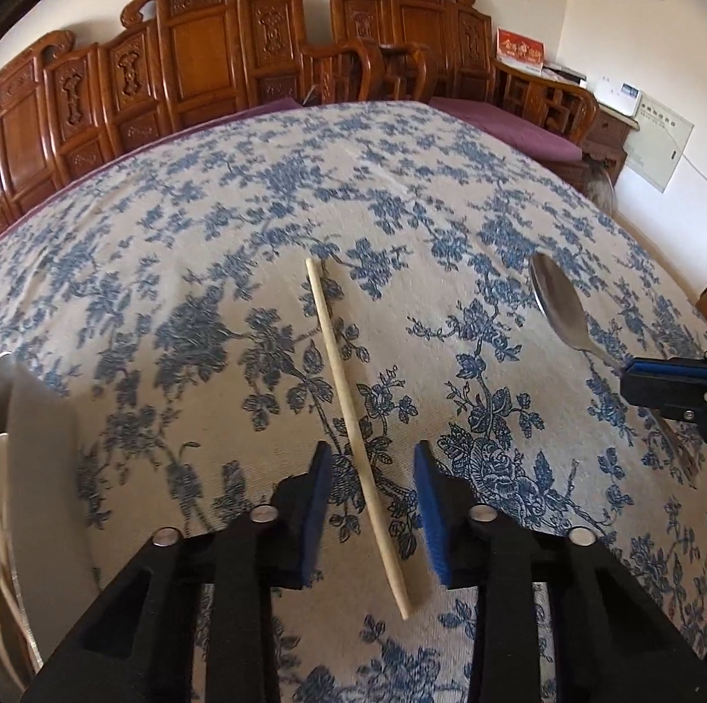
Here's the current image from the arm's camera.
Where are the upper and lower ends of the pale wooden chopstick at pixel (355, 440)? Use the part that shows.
(310, 257) and (408, 619)
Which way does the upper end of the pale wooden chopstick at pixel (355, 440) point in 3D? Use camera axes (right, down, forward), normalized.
(-0.24, -0.81, 0.54)
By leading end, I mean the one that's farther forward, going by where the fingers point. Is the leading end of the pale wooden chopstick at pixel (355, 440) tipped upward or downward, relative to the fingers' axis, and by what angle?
Up by 45 deg
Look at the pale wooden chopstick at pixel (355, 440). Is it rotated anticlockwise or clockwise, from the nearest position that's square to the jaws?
Anticlockwise
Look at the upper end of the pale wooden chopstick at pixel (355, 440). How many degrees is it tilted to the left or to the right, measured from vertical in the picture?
Left by 15 deg
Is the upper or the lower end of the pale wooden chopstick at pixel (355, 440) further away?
Upper
